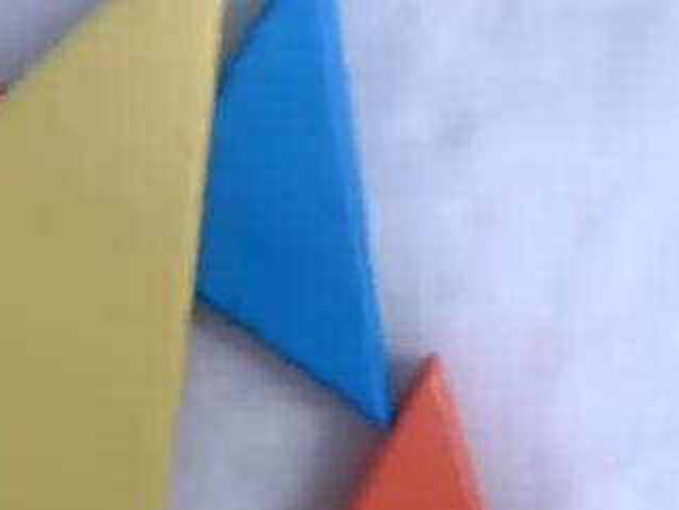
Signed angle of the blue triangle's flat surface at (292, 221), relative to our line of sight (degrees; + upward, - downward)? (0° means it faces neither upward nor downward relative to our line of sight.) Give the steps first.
Normal (right, down, forward): [-0.02, 0.14, -0.99]
Result: -6
